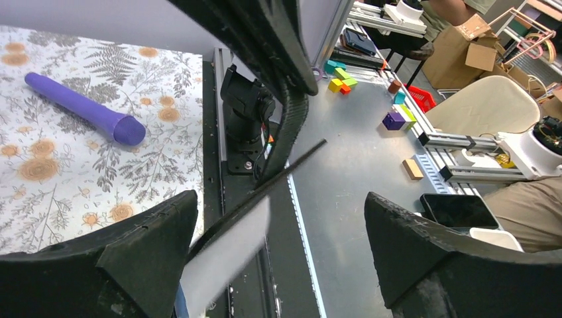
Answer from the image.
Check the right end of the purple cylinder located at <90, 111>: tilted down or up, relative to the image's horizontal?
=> Down.
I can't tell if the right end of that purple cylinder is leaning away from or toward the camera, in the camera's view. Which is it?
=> Toward the camera.
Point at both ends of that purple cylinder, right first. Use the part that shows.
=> <142, 140> and <26, 75>
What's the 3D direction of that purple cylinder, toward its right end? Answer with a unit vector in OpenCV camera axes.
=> [0.87, 0.46, -0.16]
